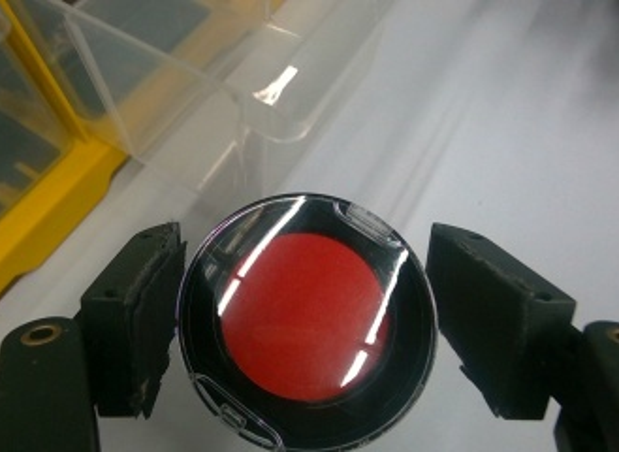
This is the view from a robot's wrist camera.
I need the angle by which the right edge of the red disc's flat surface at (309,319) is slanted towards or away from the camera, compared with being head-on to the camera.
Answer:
6 degrees away
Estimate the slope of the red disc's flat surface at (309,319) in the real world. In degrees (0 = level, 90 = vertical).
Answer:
4 degrees
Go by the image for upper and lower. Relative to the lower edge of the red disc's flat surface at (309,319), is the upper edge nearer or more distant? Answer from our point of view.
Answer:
more distant
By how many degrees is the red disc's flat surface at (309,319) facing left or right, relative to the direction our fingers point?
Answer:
0 degrees
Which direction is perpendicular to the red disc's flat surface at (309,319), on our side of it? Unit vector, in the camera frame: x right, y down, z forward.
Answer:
[0.09, -0.40, -0.91]
